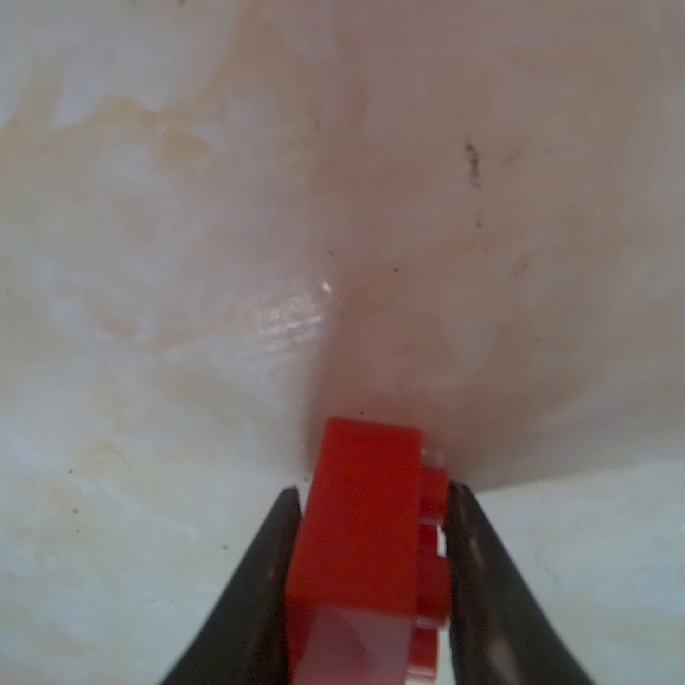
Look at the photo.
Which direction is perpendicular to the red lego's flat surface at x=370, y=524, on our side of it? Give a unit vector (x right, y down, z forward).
x=0.04, y=-0.75, z=-0.66
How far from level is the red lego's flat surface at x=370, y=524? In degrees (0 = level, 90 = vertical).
87°
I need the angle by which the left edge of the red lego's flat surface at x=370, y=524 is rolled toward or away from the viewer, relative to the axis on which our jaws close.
toward the viewer by 4°
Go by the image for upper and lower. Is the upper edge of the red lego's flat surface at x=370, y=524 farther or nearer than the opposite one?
farther
